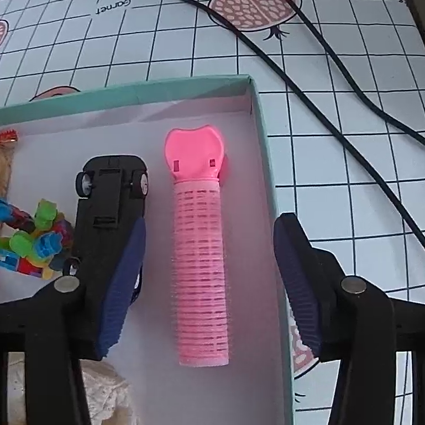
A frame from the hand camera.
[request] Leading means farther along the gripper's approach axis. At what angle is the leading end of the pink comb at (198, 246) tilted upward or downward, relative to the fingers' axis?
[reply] up by 50 degrees
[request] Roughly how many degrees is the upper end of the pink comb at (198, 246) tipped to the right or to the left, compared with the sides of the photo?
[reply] left by 1 degree
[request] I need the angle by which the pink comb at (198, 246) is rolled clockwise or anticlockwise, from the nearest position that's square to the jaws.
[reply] anticlockwise by 2 degrees
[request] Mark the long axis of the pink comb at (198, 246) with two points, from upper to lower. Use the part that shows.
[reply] (196, 125) and (201, 366)
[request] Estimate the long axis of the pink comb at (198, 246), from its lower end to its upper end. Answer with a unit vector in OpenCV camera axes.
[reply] x=-0.03, y=-0.98, z=0.20
